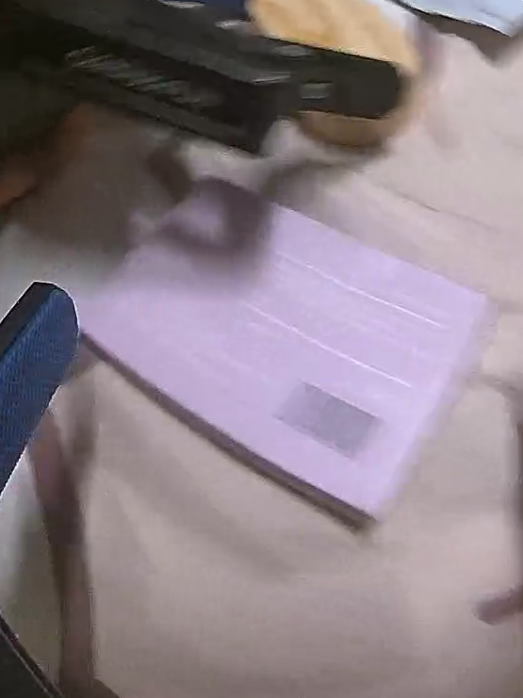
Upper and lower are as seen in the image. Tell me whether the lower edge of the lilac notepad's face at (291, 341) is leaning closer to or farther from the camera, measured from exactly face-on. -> Closer
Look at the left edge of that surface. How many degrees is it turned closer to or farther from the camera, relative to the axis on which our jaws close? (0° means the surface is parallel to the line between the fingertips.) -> 3° farther
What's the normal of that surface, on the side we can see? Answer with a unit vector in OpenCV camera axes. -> x=-0.15, y=-0.37, z=-0.92
